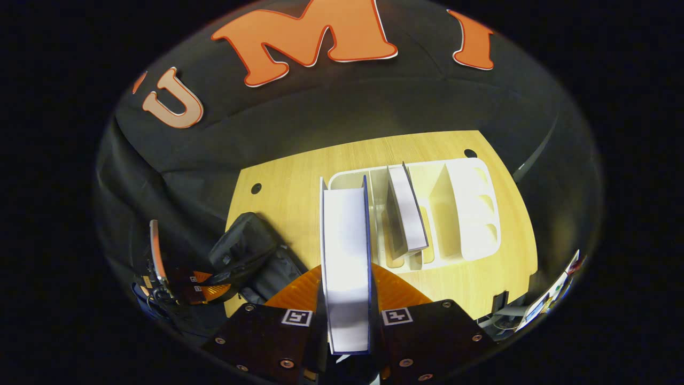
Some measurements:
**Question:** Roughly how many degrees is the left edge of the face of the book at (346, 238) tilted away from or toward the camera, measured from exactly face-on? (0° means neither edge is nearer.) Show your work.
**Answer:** Normal (right, down, forward): x=-0.07, y=-0.32, z=-0.94
Result: away from the camera by 2 degrees

